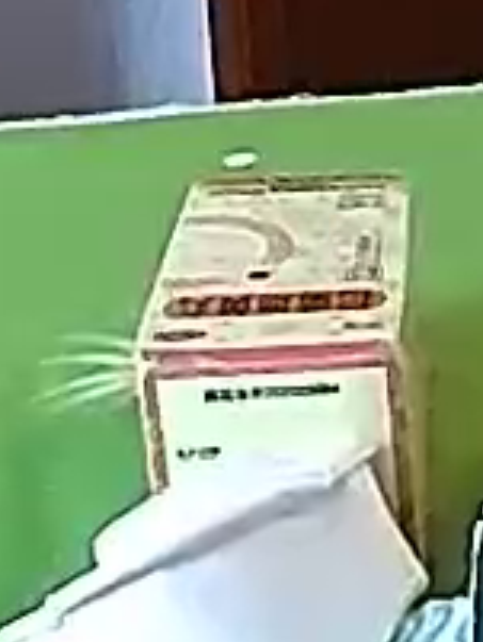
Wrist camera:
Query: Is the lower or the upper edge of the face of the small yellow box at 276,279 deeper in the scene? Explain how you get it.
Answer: Normal (right, down, forward): [-0.09, -0.92, -0.38]
Result: the upper edge
